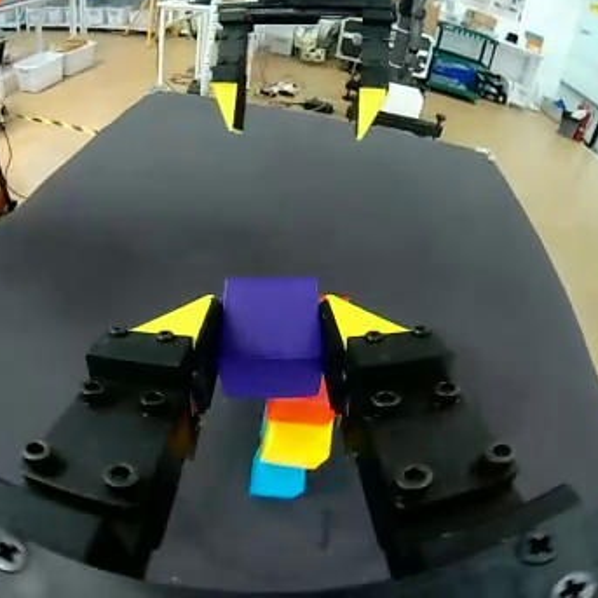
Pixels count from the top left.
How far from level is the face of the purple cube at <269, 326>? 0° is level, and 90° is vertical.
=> 9°
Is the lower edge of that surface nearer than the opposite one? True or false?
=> True
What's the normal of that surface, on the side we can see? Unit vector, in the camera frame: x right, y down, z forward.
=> (0.05, -0.53, -0.85)
